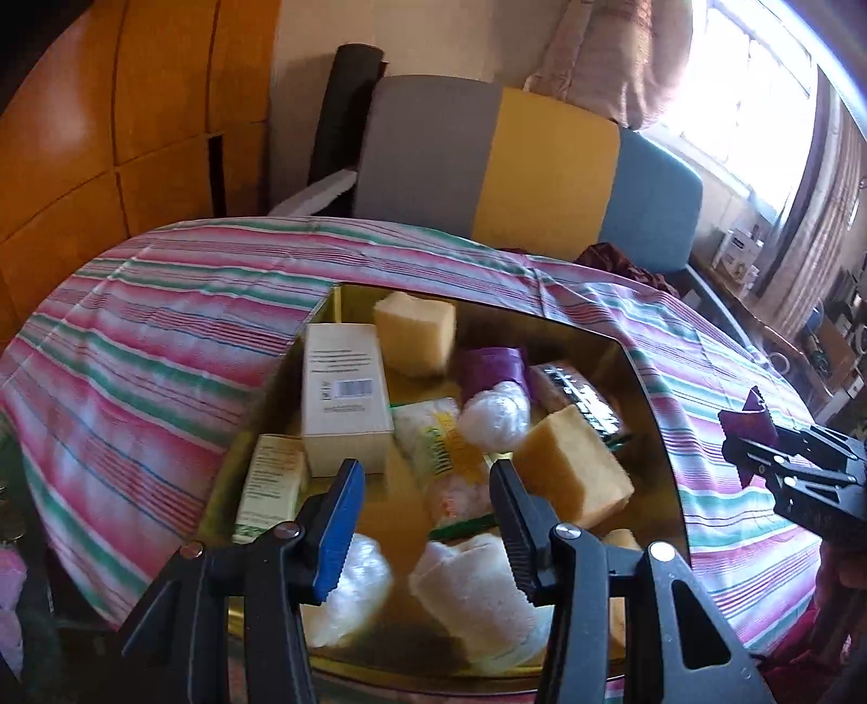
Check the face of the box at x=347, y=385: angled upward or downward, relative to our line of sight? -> Upward
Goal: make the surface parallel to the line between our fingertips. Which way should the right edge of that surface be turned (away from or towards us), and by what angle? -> Turn it 9 degrees towards us
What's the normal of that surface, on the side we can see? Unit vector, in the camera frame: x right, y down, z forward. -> [0.18, -0.72, -0.67]
